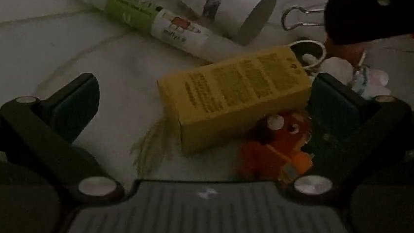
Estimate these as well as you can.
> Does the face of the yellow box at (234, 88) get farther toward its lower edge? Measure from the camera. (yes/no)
No
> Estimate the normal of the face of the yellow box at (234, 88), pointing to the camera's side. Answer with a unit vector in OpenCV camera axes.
(0.03, -0.47, -0.88)
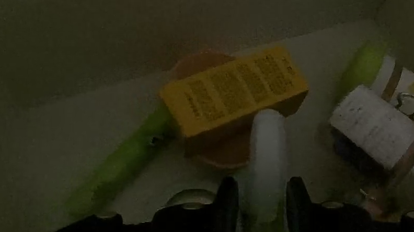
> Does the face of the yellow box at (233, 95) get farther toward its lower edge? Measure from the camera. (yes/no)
No
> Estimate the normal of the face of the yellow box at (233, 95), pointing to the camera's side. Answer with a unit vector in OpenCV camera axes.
(0.07, -0.39, -0.92)
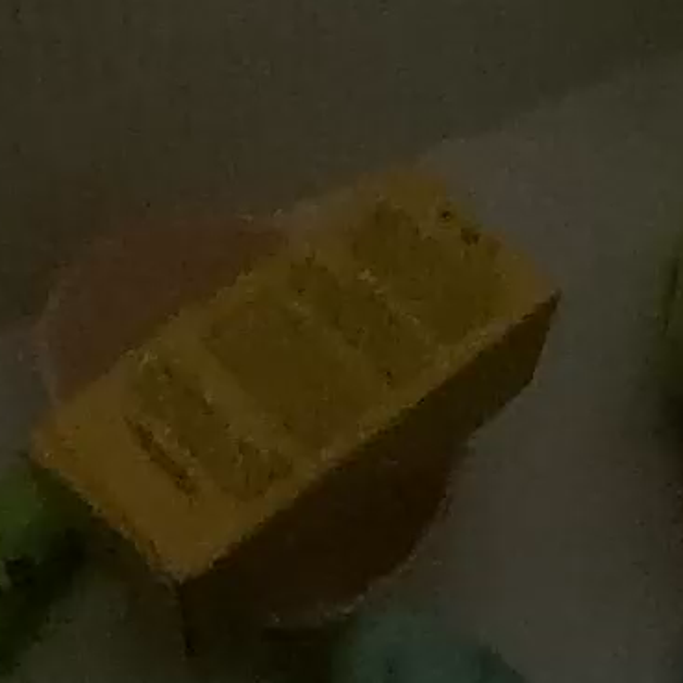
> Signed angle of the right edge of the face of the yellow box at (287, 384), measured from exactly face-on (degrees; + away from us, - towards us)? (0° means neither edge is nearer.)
4
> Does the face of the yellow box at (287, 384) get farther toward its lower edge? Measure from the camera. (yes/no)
No
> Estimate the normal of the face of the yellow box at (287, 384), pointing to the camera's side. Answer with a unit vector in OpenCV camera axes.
(0.09, -0.49, -0.87)
